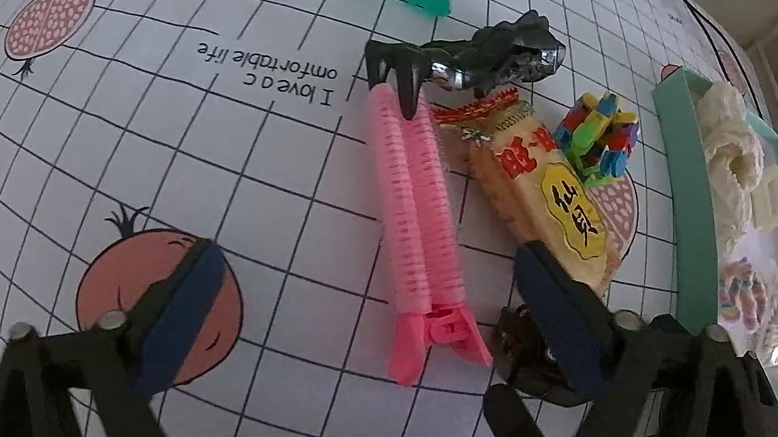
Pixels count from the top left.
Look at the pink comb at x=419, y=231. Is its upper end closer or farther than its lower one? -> farther
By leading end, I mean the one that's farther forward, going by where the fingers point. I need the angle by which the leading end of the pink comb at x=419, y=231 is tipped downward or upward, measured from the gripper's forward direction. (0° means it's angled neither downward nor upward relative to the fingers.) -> upward by 52 degrees
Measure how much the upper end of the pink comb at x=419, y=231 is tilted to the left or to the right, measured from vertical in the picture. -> to the left by 8 degrees
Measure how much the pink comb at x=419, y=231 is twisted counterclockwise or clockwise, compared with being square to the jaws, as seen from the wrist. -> counterclockwise by 8 degrees
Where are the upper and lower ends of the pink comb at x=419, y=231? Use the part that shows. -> x=395, y=81 and x=438, y=380
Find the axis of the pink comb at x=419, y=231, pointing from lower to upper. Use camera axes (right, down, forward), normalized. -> x=-0.13, y=-0.97, z=0.18
